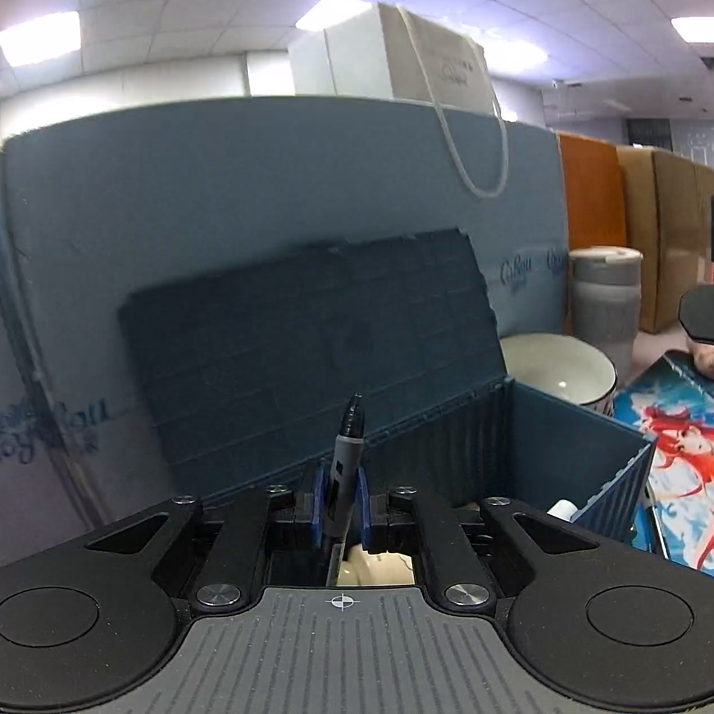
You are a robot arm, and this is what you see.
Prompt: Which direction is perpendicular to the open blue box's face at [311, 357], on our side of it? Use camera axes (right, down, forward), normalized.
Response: (0.44, -0.05, -0.89)

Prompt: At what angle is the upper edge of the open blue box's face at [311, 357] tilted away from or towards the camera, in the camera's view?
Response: 3° away from the camera.

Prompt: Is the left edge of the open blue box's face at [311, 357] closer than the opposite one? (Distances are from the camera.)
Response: Yes.

